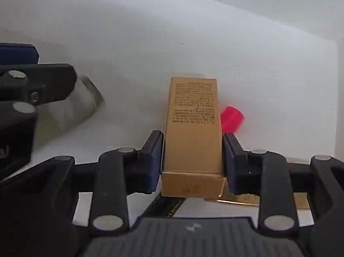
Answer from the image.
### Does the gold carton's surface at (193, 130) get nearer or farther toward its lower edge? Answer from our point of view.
nearer

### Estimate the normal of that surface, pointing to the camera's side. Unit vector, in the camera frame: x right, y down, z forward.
x=-0.03, y=-0.63, z=-0.78

